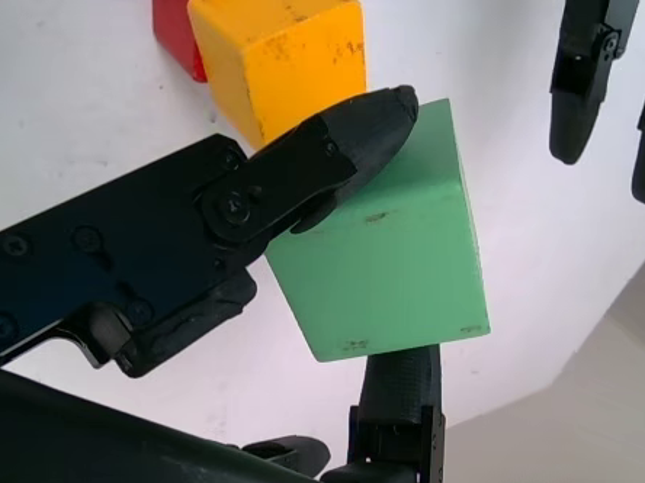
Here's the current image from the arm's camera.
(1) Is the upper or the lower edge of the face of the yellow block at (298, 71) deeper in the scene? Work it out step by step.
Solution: Normal (right, down, forward): [0.49, 0.59, -0.64]
Result: lower
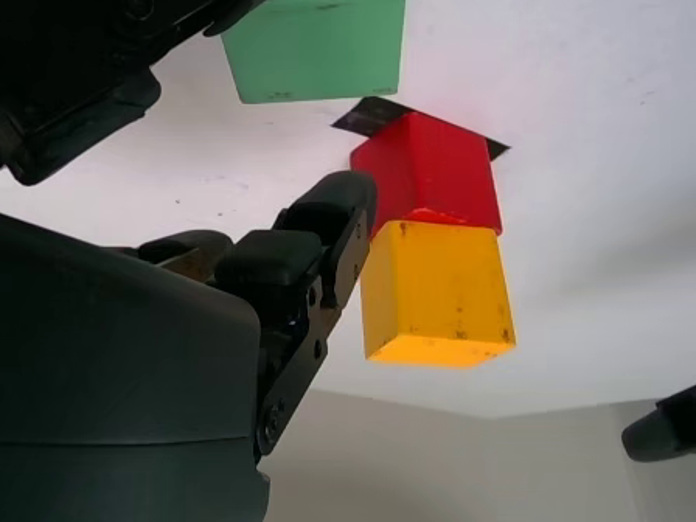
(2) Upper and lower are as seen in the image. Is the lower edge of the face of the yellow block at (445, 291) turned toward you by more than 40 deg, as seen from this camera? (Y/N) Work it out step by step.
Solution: Normal (right, down, forward): [0.25, -0.36, -0.90]
Result: N
